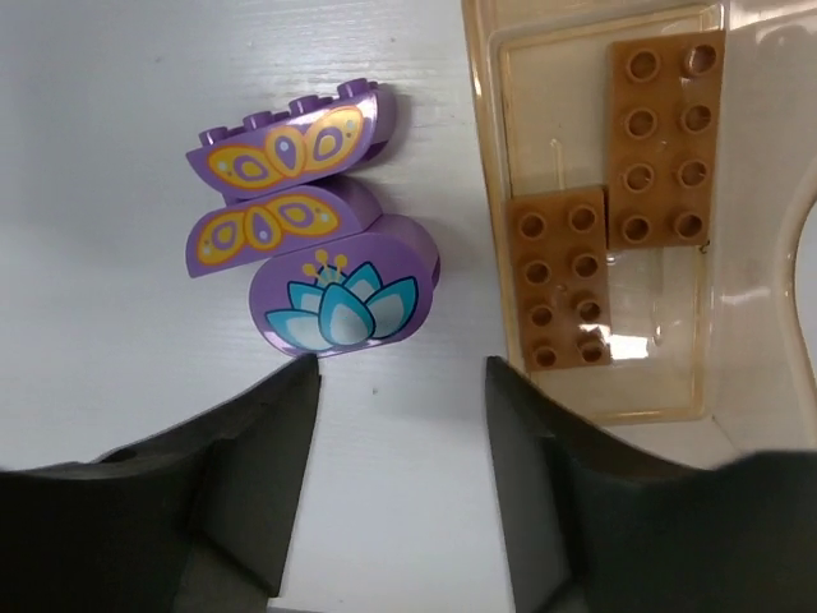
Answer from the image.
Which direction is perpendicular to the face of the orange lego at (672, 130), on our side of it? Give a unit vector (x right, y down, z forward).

(-0.20, 0.35, -0.91)

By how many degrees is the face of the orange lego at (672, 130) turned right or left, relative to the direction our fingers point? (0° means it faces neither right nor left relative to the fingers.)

left by 11°

